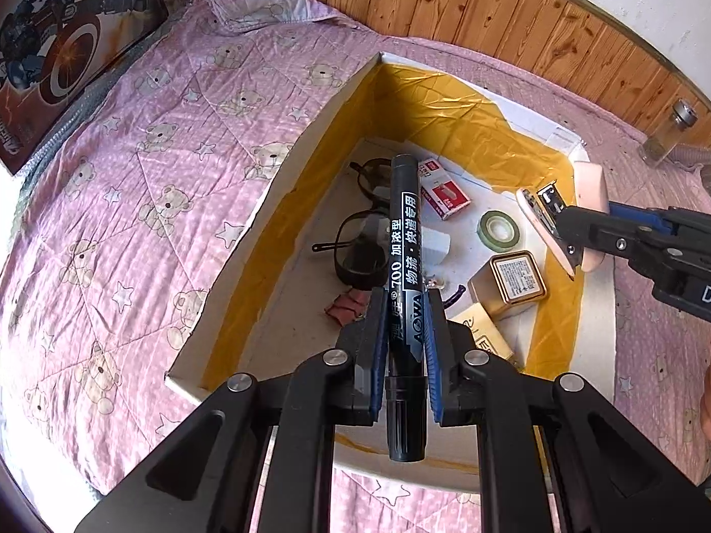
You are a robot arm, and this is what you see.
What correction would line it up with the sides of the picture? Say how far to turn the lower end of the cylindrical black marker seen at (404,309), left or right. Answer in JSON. {"turn": "none", "degrees": 0}
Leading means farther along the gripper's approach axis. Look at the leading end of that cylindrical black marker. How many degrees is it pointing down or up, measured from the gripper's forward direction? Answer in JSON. {"direction": "up", "degrees": 43}
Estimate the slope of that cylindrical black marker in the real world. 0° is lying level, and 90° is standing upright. 3 degrees.
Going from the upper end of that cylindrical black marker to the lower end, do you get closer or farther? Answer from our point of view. Closer.
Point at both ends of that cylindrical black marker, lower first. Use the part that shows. (405,461) and (403,154)
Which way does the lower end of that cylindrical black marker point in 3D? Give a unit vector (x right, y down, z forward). (-0.06, 0.93, -0.37)
